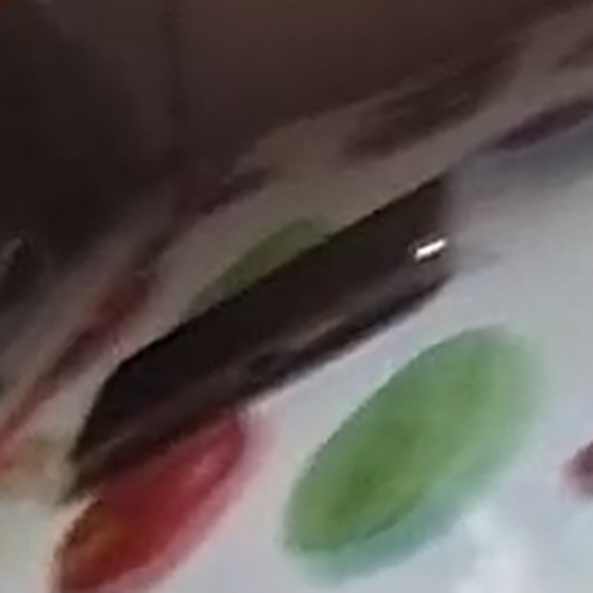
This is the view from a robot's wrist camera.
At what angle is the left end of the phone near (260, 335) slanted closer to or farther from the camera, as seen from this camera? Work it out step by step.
Ends: left (61, 455); right (462, 220)
Axis, right to left (right, down, forward): (-0.81, 0.44, 0.39)
Result: 25° farther from the camera
